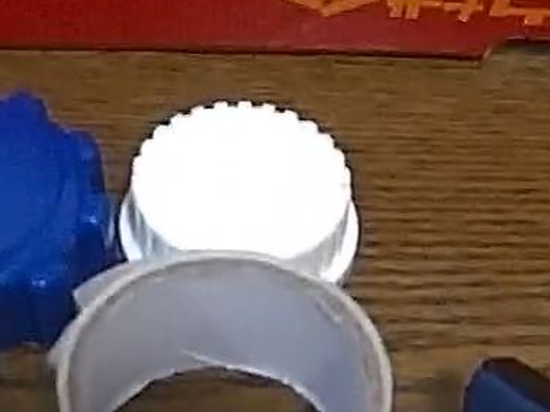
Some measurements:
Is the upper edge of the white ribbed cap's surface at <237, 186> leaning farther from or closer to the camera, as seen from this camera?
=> farther
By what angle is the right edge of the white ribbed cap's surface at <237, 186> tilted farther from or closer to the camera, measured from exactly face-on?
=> farther by 4 degrees
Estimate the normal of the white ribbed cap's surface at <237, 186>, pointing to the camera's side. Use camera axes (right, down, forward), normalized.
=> [0.08, -0.65, -0.75]
